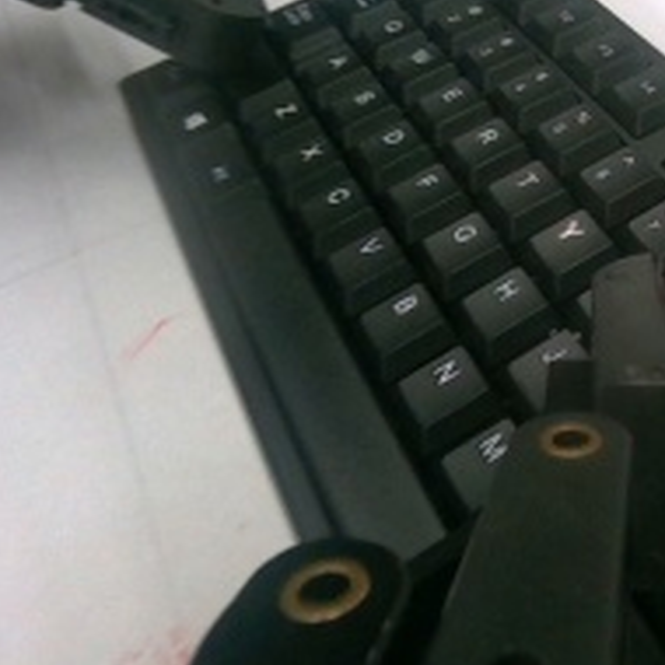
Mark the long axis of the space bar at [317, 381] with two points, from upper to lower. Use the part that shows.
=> [228, 200] and [406, 558]
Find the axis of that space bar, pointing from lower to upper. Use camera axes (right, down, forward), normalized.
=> [-0.36, -0.69, 0.63]
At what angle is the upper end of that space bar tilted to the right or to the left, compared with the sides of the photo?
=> left by 26°
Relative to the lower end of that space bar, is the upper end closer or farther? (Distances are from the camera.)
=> farther
